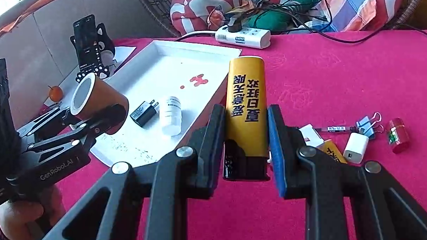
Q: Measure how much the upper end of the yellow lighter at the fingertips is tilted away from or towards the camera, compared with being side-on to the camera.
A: 26 degrees away.
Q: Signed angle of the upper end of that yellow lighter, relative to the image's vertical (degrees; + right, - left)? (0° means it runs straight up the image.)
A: -1
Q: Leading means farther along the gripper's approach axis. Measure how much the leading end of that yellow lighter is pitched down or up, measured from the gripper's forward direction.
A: 35 degrees up.
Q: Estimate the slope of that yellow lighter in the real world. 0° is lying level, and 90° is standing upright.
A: 15 degrees.
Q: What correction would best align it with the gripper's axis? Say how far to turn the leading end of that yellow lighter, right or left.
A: 0 degrees.
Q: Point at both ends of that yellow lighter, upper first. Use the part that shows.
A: (x=246, y=56) and (x=247, y=181)
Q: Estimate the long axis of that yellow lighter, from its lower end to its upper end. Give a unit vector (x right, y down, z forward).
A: [0.07, -0.92, 0.39]
